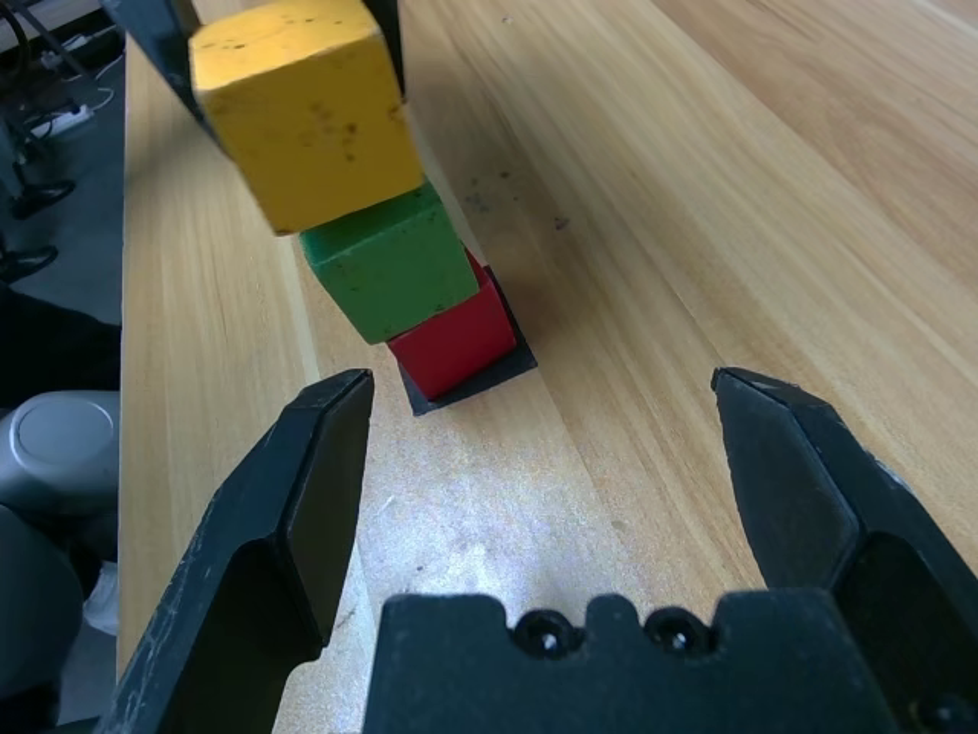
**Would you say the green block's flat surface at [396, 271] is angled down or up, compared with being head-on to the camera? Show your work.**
Normal (right, down, forward): x=0.36, y=0.70, z=-0.61
Result: down

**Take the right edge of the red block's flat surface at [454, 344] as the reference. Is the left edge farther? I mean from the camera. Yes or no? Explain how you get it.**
Normal (right, down, forward): x=0.42, y=0.67, z=-0.62
Result: no

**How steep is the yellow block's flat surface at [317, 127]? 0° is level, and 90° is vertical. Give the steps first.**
Normal (right, down, forward): x=0.31, y=0.66, z=-0.69
Up: x=-0.23, y=-0.50, z=-0.83
Result: 80°

